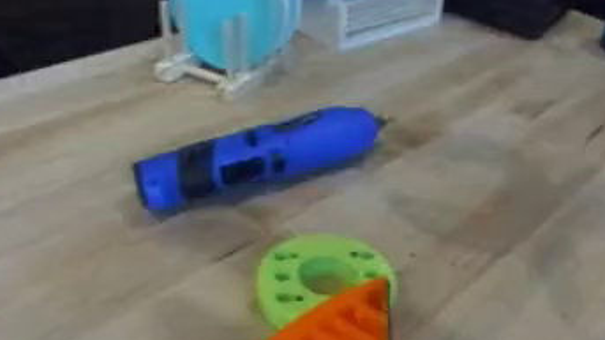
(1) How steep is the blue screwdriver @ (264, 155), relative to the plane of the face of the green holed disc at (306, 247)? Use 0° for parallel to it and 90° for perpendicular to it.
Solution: 2 degrees
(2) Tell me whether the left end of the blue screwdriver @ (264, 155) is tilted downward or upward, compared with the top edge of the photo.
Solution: down
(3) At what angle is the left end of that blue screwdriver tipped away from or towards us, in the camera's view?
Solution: 23 degrees towards
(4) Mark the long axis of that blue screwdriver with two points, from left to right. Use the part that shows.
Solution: (136, 189) and (385, 122)
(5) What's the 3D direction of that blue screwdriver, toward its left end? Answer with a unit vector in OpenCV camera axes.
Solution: [-0.87, 0.26, -0.41]
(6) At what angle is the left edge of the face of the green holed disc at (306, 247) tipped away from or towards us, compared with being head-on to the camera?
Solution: 4 degrees towards
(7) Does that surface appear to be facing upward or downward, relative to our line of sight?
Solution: up
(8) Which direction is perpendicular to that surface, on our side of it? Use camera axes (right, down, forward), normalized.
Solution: [0.05, -0.83, -0.56]
